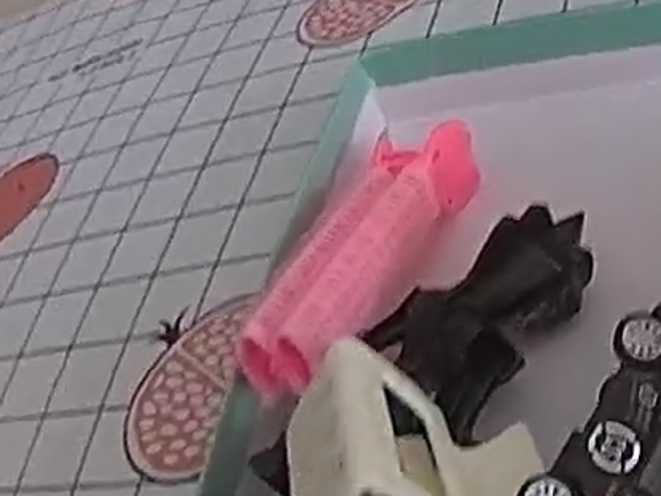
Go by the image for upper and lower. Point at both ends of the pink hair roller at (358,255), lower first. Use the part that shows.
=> (248,385) and (474,131)
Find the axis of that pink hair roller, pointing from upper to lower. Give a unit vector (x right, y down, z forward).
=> [-0.49, 0.50, -0.71]
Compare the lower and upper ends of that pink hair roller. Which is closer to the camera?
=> lower
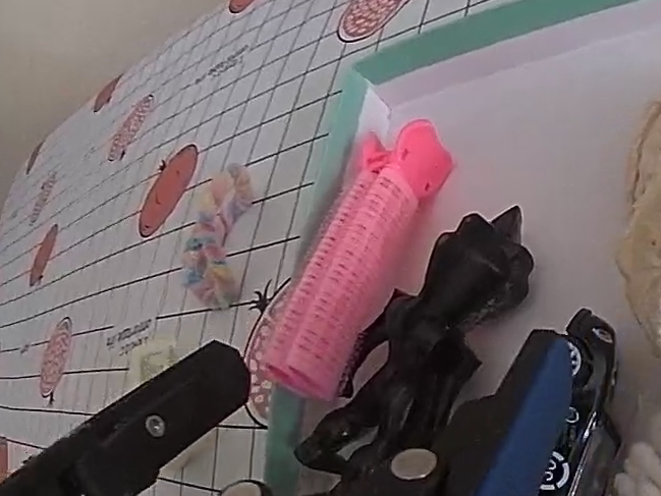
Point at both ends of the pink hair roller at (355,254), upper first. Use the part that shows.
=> (426,121) and (294,391)
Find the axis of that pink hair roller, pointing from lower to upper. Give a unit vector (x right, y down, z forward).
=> [0.43, -0.76, 0.48]
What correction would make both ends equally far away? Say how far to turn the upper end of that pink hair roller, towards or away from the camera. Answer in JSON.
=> {"turn": "towards", "degrees": 32}
